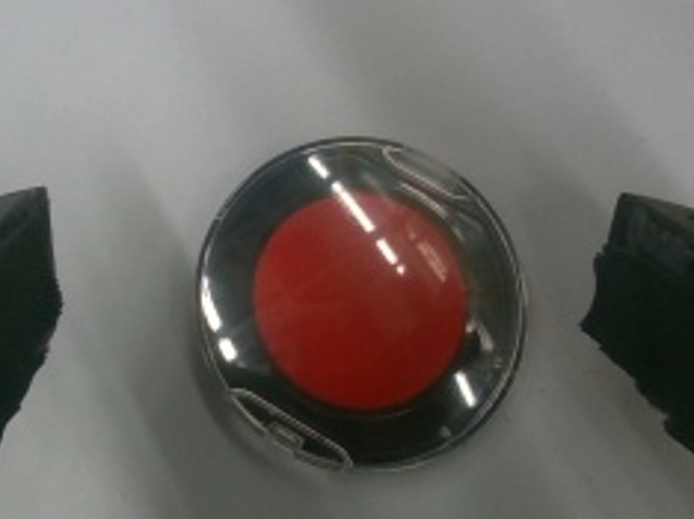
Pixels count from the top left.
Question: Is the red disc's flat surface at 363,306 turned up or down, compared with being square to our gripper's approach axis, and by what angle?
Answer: 33 deg up.

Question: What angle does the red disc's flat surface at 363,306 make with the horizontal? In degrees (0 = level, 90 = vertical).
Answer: 2 deg.

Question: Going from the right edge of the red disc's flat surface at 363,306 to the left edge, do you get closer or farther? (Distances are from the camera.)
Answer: Closer.

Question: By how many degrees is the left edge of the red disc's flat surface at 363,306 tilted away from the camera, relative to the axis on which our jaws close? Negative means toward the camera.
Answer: 0

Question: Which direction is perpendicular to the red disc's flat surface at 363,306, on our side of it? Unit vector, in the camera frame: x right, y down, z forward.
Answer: (0.14, -0.15, -0.98)

